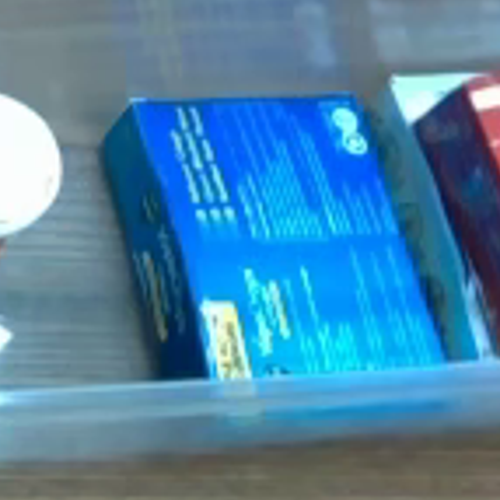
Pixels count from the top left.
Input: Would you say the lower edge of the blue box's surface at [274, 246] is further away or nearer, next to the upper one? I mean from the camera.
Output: nearer
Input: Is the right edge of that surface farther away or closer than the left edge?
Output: farther away
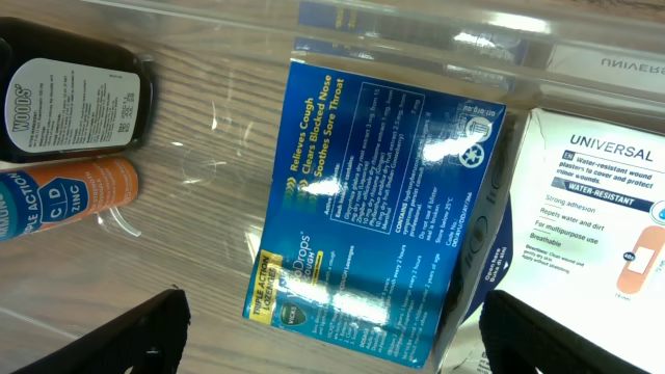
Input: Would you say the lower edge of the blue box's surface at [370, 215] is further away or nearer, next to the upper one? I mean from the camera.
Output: further away
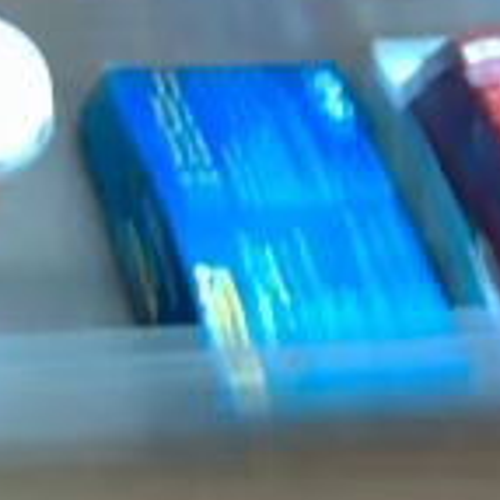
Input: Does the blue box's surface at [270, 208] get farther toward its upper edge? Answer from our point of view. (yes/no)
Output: yes
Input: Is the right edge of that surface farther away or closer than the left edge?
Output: farther away
